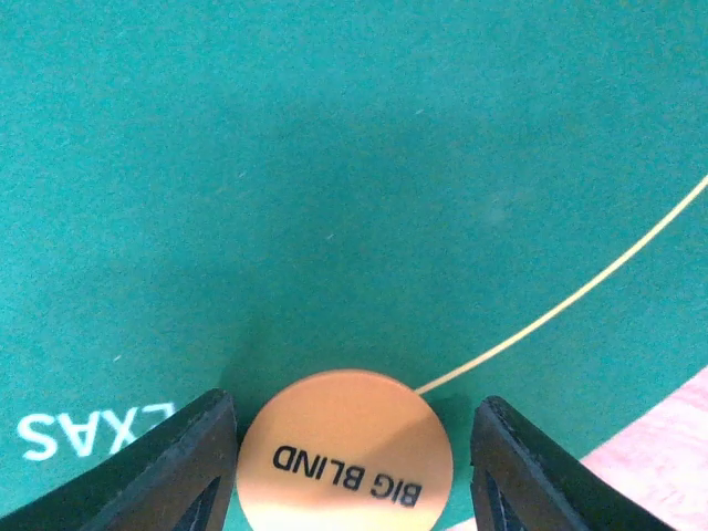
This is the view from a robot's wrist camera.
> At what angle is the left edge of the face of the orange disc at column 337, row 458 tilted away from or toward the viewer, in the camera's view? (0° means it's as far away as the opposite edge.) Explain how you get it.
Normal (right, down, forward): [0.08, 0.06, -0.99]
Result: Toward the viewer by 3°.
